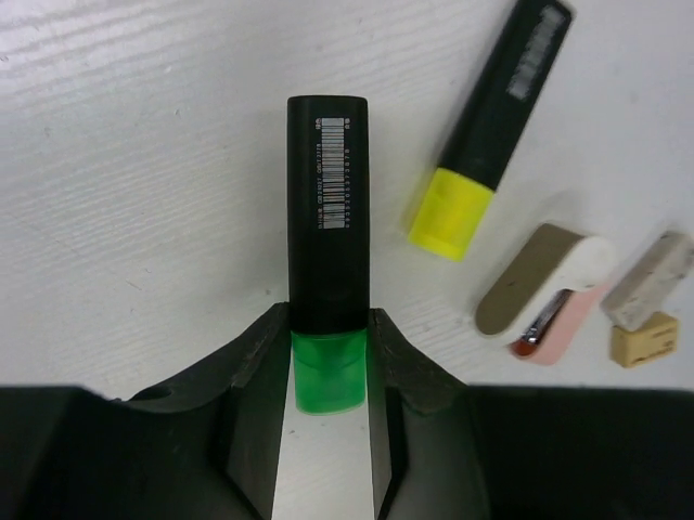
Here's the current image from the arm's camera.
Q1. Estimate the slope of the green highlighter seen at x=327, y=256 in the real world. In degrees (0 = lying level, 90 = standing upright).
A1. 5 deg.

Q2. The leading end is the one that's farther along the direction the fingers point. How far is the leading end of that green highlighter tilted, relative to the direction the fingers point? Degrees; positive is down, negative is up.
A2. -54

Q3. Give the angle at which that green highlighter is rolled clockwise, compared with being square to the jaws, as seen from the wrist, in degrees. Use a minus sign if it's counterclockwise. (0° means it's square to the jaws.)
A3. -1

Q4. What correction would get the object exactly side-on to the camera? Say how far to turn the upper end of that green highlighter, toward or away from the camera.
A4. Turn it 16 deg away from the camera.

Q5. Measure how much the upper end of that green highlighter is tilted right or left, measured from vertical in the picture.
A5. 2 deg left.

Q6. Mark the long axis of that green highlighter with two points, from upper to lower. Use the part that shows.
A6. x=323, y=95 and x=331, y=414

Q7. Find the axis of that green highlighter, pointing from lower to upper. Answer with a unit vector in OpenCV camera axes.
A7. (-0.02, -0.97, -0.24)

